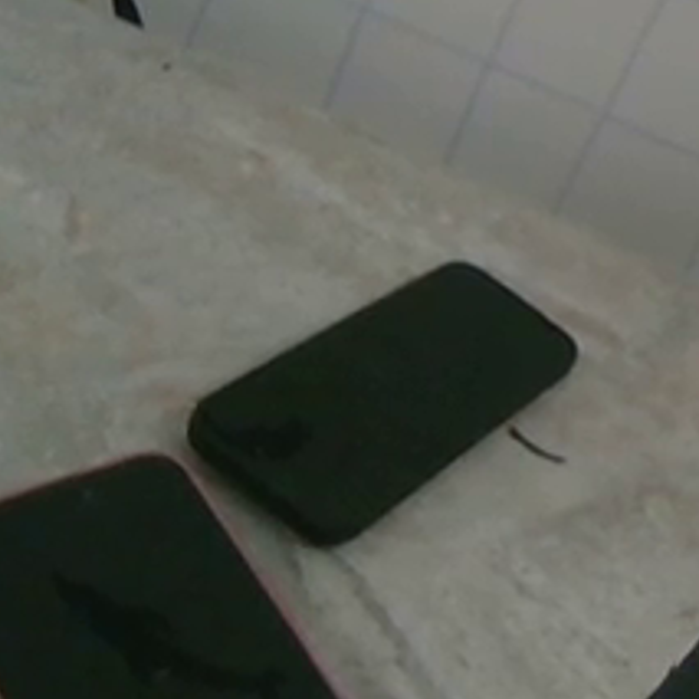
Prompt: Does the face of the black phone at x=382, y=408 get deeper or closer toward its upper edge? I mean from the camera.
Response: deeper

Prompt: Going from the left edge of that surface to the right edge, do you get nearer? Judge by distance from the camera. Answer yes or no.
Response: no

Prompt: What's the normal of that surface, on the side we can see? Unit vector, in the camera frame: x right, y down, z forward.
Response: [0.28, -0.68, -0.68]

